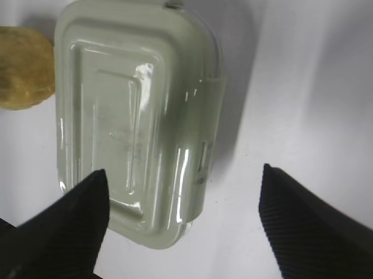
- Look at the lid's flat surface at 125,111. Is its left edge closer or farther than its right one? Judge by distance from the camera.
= Farther.
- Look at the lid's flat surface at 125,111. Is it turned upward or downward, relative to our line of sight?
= Down.
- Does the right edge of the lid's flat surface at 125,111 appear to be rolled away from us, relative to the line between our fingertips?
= Nope.
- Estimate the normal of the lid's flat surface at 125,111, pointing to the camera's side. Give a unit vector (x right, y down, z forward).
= x=-0.45, y=0.30, z=-0.84
